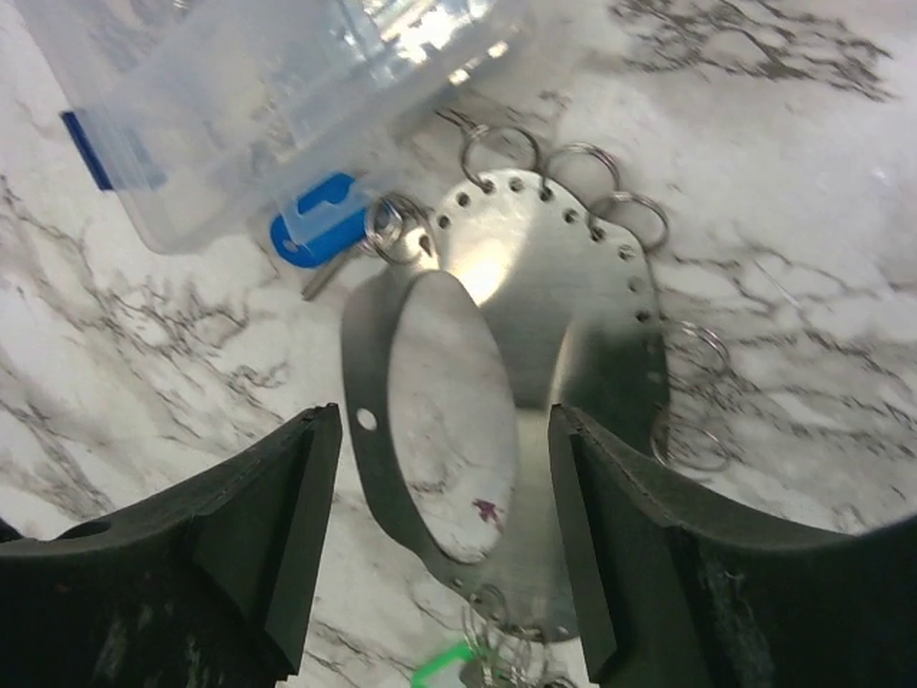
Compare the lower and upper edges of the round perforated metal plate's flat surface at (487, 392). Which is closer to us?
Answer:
the upper edge
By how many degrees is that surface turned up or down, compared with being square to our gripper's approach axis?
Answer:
33° up
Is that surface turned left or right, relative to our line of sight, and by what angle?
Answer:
21° left
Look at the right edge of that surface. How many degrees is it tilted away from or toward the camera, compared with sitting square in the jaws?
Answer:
21° toward the camera
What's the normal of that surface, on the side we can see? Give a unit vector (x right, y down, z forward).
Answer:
(-0.38, 0.27, -0.89)
